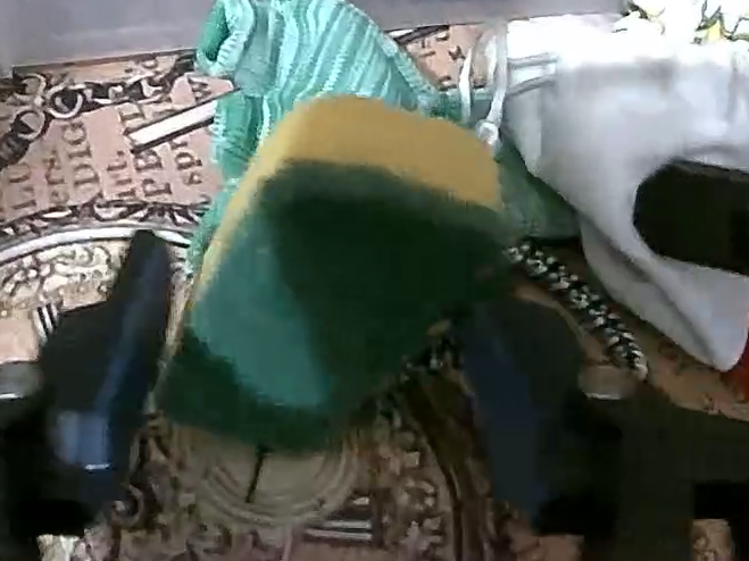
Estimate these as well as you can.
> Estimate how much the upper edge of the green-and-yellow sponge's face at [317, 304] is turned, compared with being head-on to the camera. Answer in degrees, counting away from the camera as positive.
-44
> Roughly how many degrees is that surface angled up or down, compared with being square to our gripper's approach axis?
10° down.
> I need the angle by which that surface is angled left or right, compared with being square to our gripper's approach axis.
3° left.
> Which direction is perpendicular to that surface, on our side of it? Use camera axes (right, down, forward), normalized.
x=0.02, y=0.67, z=-0.74
